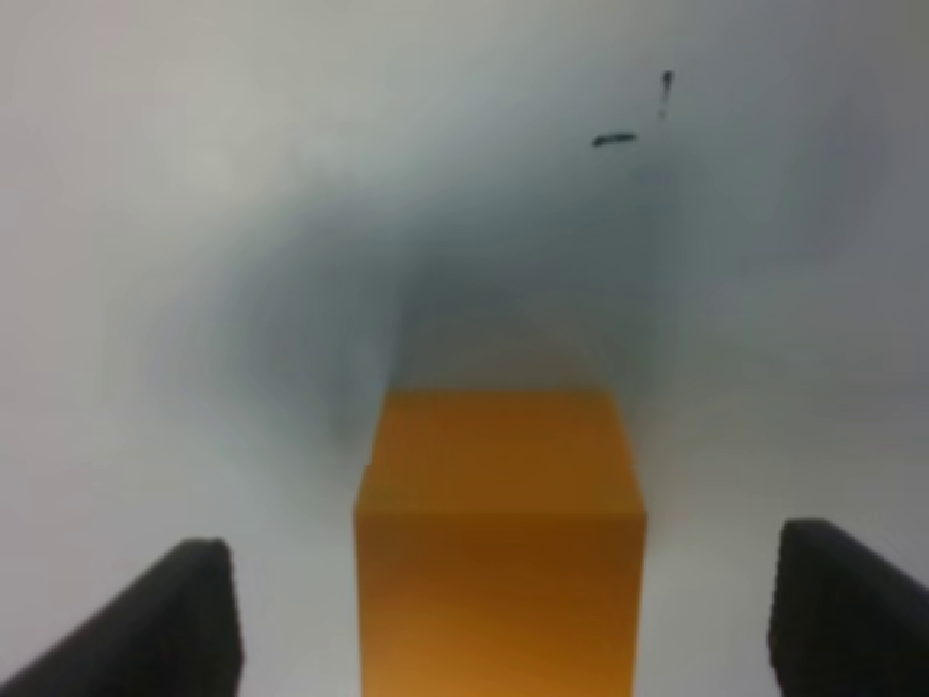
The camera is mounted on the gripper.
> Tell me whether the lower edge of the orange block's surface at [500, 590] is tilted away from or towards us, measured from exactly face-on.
Away.
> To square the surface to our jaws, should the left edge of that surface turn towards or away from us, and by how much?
Turn it 1° towards us.
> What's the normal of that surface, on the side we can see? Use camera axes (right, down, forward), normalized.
[-0.02, 0.34, -0.94]
